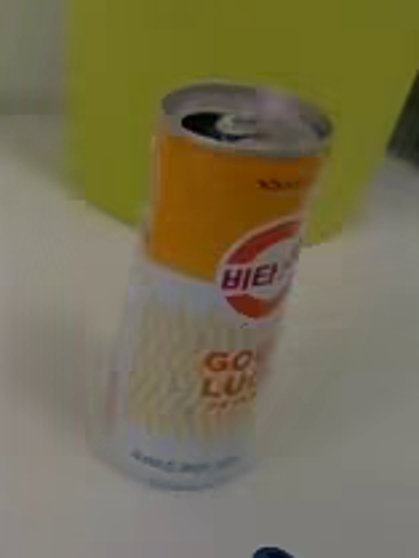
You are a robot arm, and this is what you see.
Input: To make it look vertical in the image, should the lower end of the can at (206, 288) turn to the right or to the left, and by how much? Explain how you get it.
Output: Ends: lower (161, 485); upper (251, 86)
Result: turn it 13 degrees to the right
